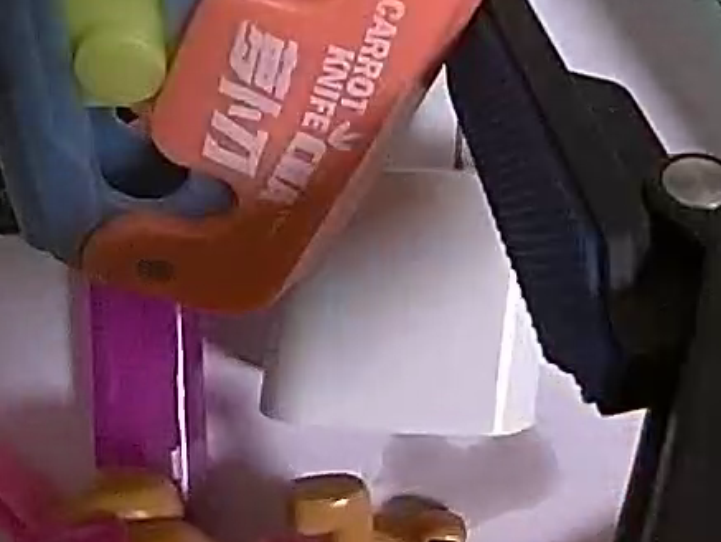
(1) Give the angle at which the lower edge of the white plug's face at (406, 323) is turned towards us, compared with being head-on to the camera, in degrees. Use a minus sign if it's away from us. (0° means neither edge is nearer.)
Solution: -12
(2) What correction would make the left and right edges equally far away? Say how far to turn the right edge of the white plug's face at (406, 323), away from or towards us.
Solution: 0 deg
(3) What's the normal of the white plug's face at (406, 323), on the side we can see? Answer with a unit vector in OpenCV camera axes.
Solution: [-0.05, 0.15, -0.99]
